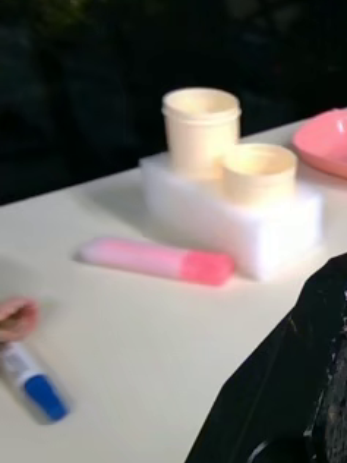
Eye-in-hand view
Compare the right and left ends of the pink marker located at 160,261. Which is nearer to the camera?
right
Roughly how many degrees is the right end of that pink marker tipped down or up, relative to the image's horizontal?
10 deg down
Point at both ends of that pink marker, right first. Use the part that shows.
234,274 and 78,247
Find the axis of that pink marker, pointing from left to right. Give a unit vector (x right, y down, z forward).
[0.90, 0.18, -0.39]
